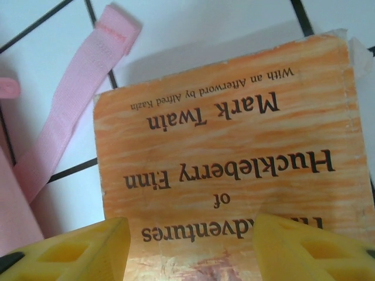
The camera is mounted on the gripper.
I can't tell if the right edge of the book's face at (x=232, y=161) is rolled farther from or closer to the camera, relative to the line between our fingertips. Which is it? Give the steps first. Normal (right, down, forward): (-0.24, 0.01, -0.97)
Line between the fingertips: (1.00, -0.02, -0.01)
Result: Closer
